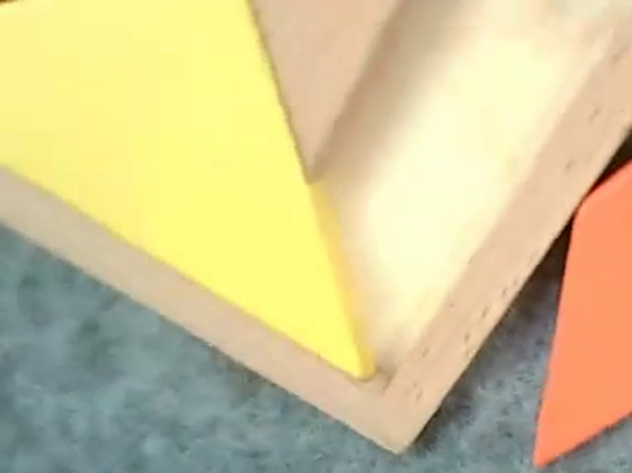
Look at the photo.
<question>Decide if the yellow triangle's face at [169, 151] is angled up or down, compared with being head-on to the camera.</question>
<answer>down</answer>
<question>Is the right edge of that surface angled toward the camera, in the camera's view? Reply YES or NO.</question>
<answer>YES</answer>
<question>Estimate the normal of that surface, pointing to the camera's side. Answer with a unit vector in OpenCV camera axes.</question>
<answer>x=-0.33, y=0.23, z=-0.92</answer>
